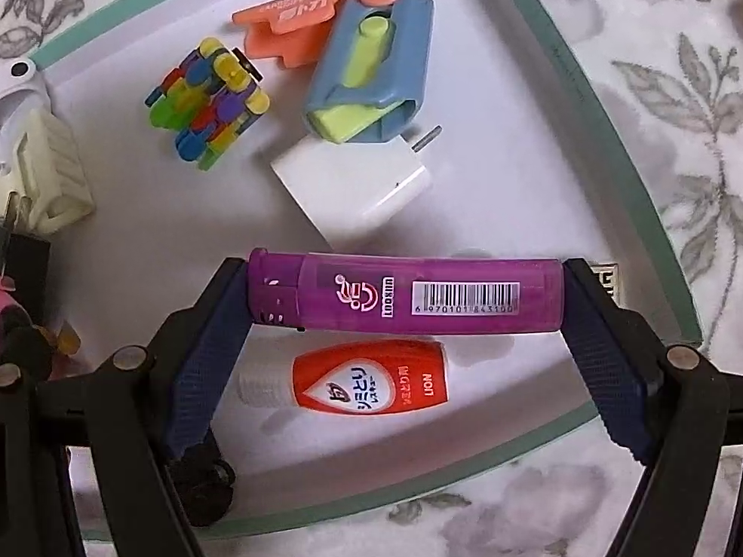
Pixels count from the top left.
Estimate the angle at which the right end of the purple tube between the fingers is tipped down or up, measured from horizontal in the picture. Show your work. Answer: Ends: right (563, 297); left (246, 284)
Result: 2 deg down
